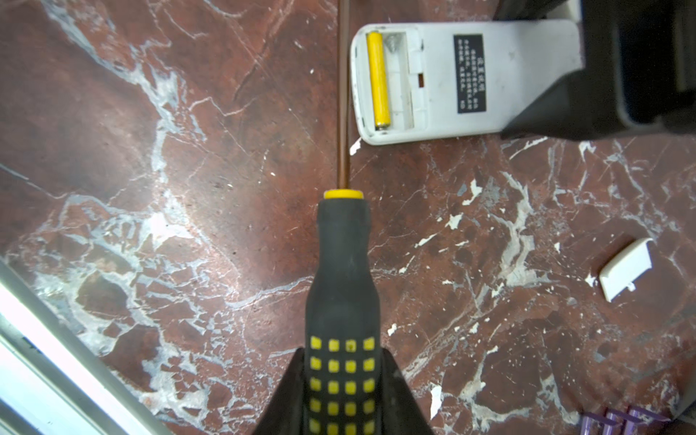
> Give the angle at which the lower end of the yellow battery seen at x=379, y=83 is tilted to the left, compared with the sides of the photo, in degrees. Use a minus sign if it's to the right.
-5
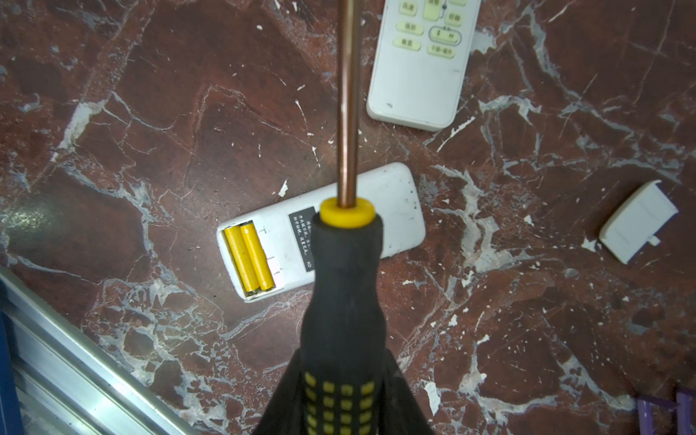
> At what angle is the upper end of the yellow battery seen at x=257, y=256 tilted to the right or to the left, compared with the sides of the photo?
left by 20 deg
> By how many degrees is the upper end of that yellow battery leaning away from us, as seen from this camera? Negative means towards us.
-7
